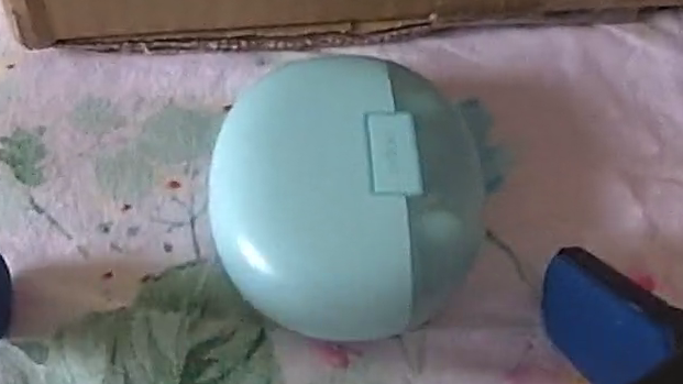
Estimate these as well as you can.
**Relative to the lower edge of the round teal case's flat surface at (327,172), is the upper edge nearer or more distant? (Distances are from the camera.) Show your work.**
Normal (right, down, forward): (-0.09, -0.53, -0.84)
Result: more distant

